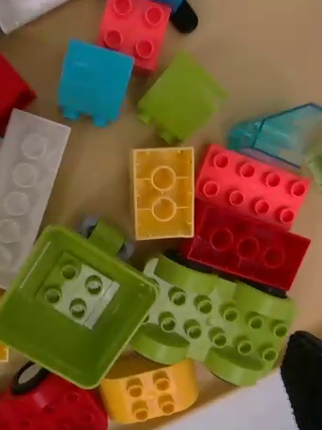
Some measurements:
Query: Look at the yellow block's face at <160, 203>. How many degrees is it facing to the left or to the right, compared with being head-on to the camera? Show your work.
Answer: Normal (right, down, forward): x=0.16, y=0.14, z=-0.98
Result: right by 9°
